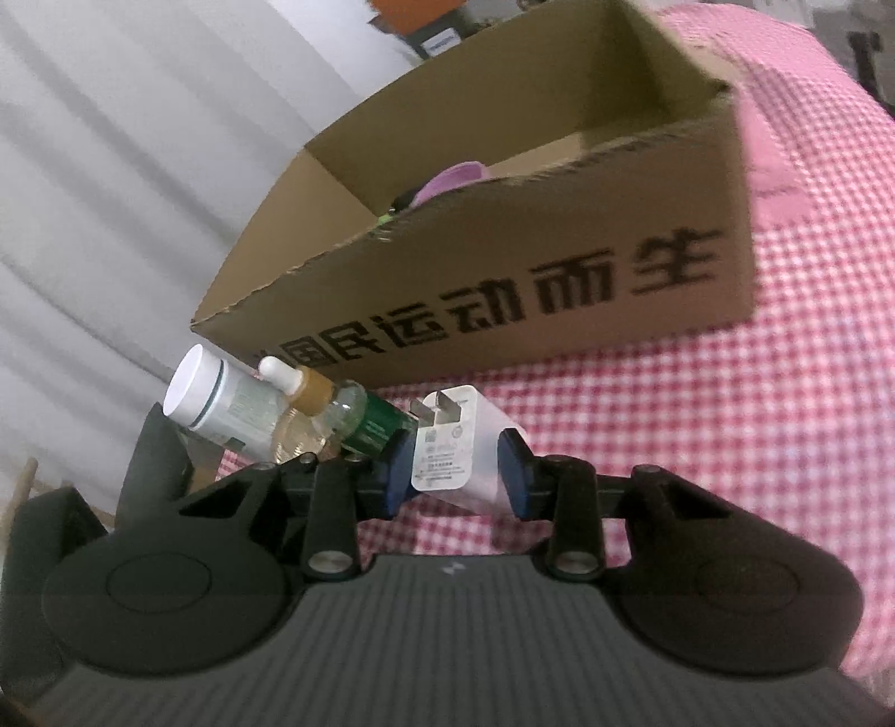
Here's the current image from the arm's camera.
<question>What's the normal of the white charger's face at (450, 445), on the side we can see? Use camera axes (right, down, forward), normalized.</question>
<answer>x=-0.44, y=-0.48, z=-0.76</answer>
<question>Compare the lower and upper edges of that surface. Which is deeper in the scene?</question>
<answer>upper</answer>
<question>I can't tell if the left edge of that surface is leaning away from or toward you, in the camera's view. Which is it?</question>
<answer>away</answer>
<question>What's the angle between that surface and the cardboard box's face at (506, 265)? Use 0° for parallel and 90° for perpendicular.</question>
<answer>88°</answer>
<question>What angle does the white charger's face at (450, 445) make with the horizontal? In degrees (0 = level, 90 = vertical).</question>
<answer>7°</answer>
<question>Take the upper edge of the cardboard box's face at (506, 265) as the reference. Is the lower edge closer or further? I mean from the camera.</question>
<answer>further</answer>
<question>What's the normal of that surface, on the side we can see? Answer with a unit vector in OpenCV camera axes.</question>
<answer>x=-0.14, y=0.89, z=-0.43</answer>
